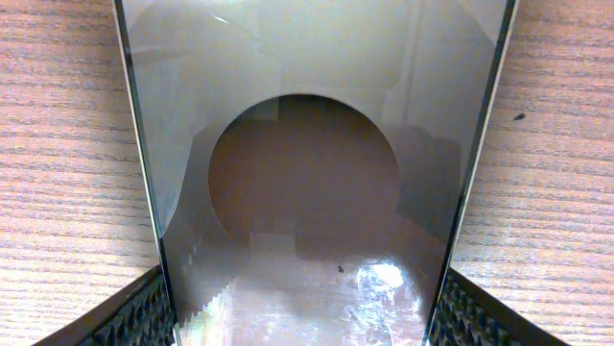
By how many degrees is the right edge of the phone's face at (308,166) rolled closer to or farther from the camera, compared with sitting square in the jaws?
0°
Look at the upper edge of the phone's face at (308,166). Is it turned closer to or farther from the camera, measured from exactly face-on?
closer
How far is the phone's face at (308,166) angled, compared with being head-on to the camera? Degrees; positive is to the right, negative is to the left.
0
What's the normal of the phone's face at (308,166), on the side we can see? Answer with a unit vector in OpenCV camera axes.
(0.00, 0.32, -0.95)
